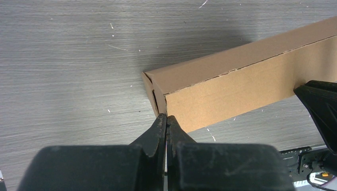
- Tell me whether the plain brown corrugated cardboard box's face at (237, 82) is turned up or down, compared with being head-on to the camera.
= Down
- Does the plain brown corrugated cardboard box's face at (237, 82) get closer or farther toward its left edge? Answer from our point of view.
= Closer
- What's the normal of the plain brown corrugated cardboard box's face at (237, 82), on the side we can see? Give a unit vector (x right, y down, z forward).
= x=0.28, y=0.34, z=-0.90
